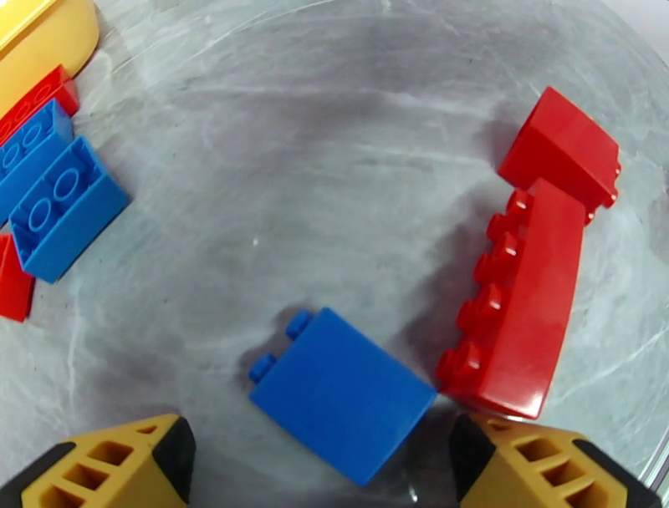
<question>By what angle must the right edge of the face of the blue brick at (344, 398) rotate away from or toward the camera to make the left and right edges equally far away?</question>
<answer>turn it toward the camera by 2°</answer>
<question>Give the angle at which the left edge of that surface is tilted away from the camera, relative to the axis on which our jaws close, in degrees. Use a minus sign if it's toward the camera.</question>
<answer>2</answer>
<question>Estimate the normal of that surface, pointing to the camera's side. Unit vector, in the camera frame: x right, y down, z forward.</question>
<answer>[0.01, -0.33, -0.94]</answer>
